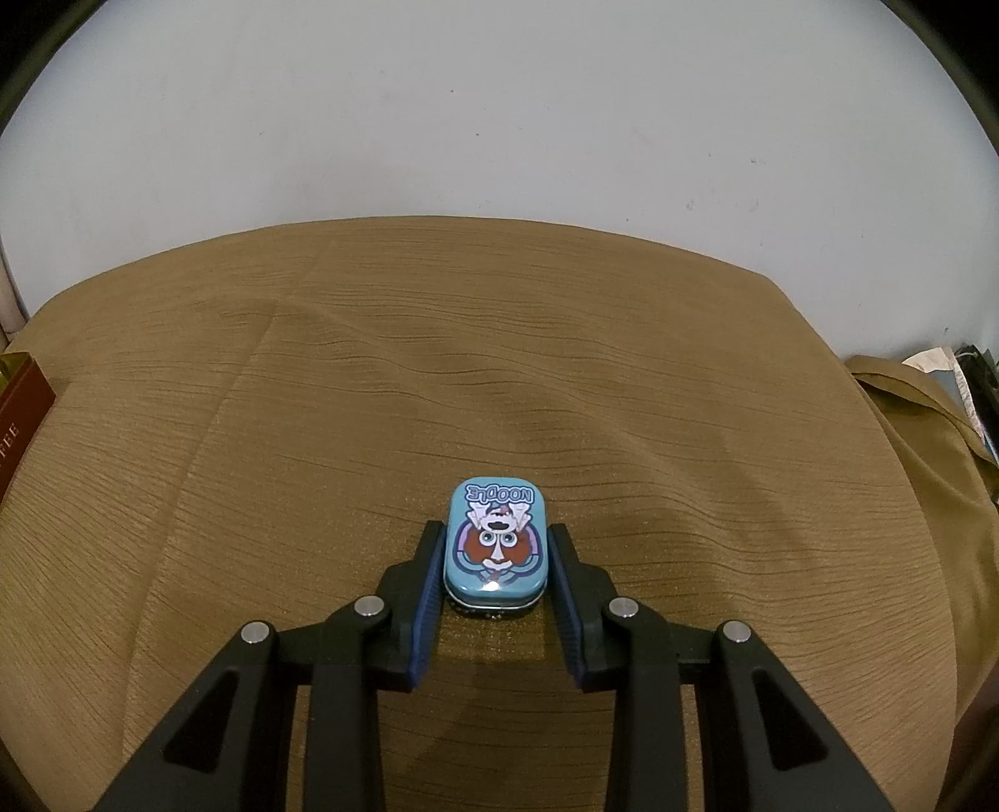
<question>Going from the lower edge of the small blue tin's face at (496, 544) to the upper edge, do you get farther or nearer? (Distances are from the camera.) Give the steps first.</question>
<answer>Normal (right, down, forward): x=0.02, y=-0.66, z=-0.75
Result: Farther.</answer>
